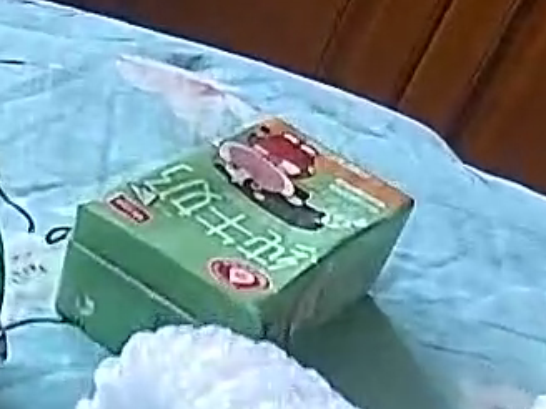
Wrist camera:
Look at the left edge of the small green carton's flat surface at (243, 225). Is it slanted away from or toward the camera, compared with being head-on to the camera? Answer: Toward
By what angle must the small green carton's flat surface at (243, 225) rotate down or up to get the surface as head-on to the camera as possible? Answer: Turn it down by 55 degrees
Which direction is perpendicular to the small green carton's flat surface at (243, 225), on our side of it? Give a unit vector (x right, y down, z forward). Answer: [0.29, -0.80, -0.53]
